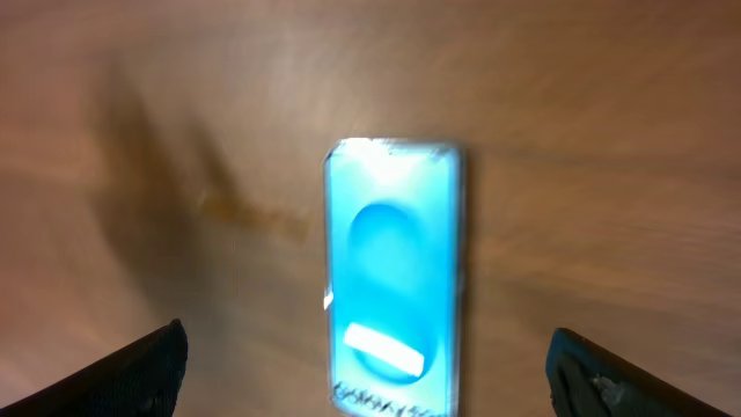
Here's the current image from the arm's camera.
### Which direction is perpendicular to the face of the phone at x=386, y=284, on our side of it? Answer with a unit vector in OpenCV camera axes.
[-0.45, 0.15, -0.88]

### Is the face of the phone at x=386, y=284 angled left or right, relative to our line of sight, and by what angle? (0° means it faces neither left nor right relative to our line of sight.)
26° left.

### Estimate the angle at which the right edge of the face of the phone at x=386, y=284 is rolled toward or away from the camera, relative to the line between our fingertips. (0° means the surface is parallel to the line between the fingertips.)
27° toward the camera.

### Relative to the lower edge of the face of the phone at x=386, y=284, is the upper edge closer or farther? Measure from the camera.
Closer.

